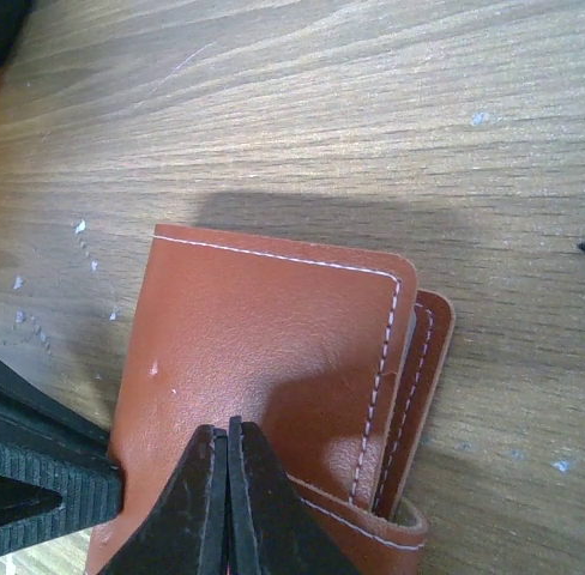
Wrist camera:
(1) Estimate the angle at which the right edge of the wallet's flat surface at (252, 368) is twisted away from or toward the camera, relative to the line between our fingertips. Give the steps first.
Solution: Normal (right, down, forward): (-0.37, -0.20, -0.91)
Line between the fingertips: (0.99, -0.01, 0.13)
Result: 29 degrees toward.
